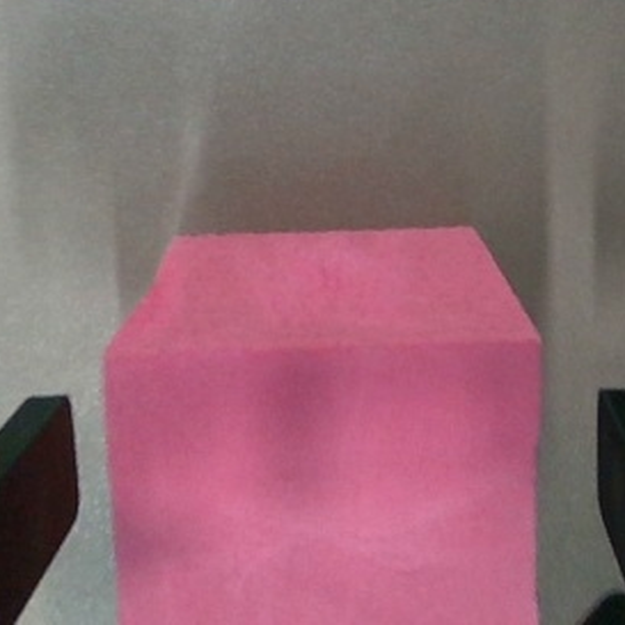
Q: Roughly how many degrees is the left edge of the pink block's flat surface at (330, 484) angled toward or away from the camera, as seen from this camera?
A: 0 degrees.
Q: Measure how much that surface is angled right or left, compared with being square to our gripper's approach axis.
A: Right by 3 degrees.
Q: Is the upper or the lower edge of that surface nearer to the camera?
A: Upper.
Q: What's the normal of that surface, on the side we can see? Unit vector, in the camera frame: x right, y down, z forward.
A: (-0.03, 0.33, -0.94)
